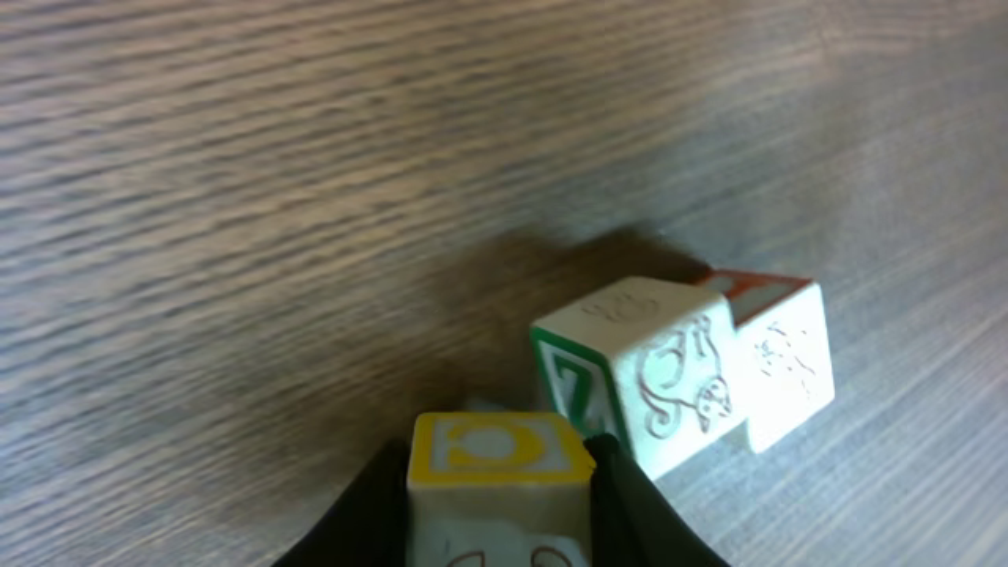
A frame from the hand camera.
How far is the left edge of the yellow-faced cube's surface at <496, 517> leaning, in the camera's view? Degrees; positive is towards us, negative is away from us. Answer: 5
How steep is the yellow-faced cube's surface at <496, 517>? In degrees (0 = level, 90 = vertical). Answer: 21 degrees
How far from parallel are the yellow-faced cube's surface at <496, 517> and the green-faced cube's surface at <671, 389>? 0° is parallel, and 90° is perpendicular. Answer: 20 degrees
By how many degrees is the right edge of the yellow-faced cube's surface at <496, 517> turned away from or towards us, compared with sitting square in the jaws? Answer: 5 degrees away
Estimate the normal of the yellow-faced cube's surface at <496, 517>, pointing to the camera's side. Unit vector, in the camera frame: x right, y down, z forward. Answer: [0.09, 0.06, -0.99]
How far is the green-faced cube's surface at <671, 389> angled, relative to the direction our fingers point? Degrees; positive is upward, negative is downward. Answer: 21
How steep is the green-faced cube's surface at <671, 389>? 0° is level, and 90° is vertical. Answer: 2 degrees
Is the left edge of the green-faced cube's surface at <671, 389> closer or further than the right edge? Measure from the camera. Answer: Closer
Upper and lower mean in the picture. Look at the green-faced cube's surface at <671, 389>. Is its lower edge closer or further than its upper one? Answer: Further
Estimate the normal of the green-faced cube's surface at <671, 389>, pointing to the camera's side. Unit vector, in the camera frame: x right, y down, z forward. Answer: [0.42, 0.09, -0.90]
